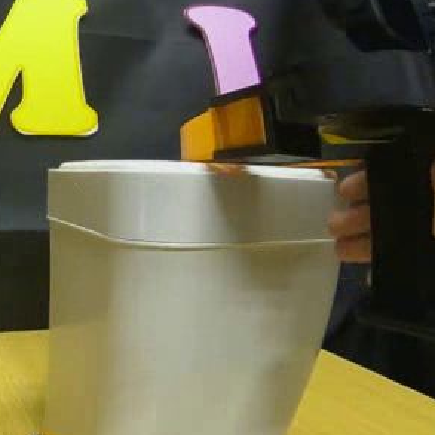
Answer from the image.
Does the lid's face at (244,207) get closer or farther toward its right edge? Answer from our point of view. farther
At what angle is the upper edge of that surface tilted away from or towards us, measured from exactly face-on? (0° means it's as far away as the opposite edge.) towards by 6 degrees
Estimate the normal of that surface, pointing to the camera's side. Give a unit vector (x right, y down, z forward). x=0.56, y=0.11, z=-0.82
